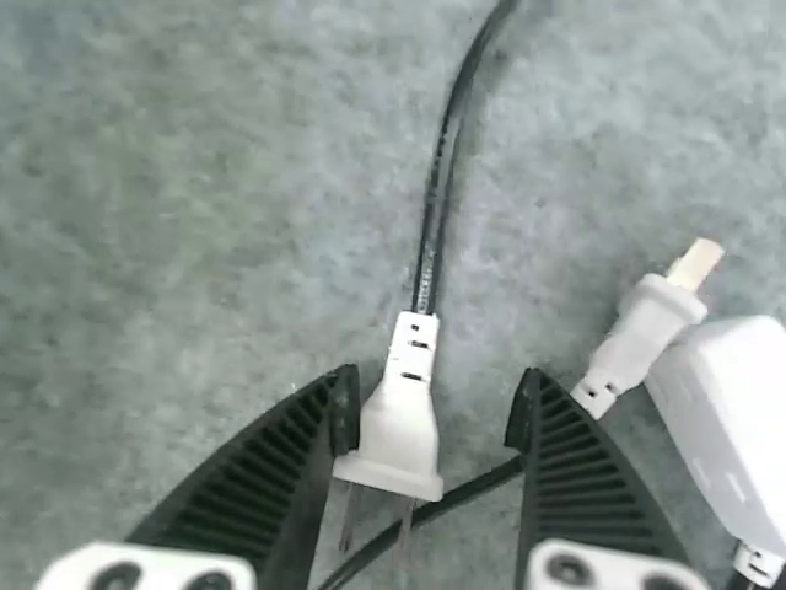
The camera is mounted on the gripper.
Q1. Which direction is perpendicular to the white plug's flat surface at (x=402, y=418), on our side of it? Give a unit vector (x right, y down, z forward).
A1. x=0.12, y=-0.10, z=-0.99

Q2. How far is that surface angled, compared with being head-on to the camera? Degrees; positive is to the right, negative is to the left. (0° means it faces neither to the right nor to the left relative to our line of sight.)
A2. 8

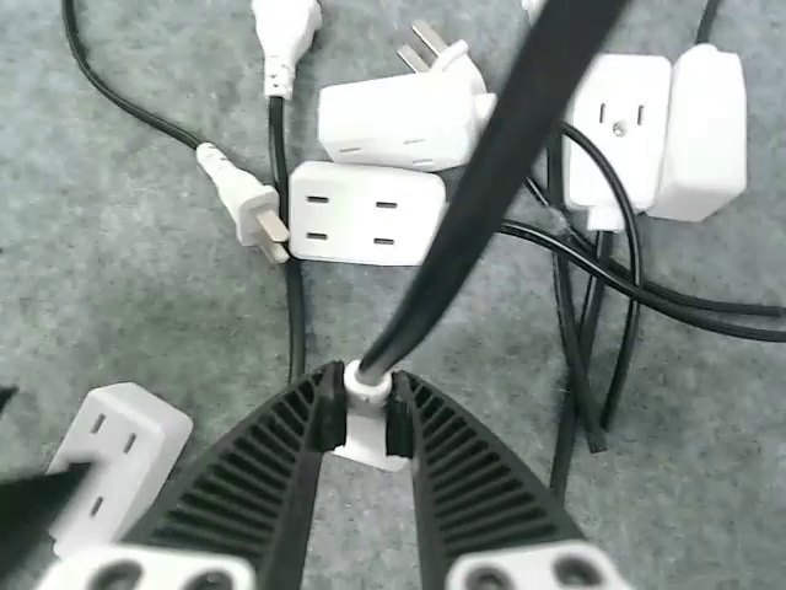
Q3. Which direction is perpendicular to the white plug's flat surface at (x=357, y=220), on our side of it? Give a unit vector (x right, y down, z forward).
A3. x=-0.13, y=0.22, z=-0.97

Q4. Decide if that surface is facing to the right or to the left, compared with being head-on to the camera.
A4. to the left

